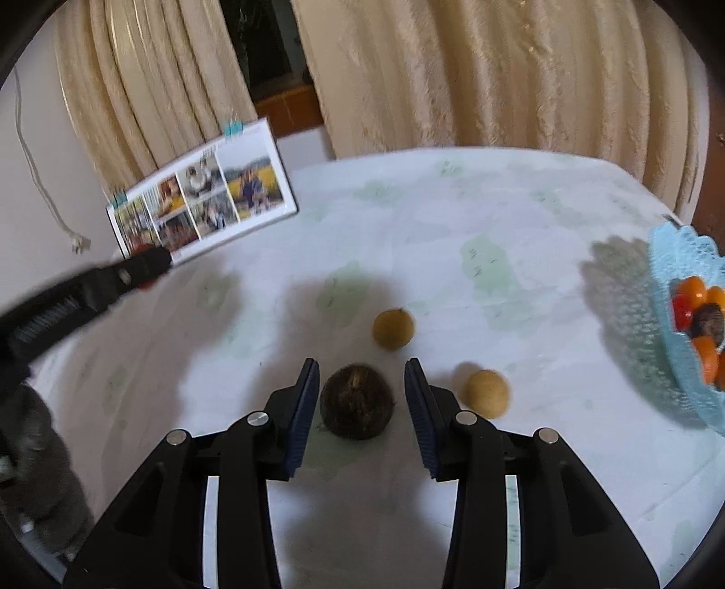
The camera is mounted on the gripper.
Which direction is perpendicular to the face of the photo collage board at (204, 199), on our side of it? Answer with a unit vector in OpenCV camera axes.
[0.20, 0.40, -0.90]
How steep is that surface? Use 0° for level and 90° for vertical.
72 deg
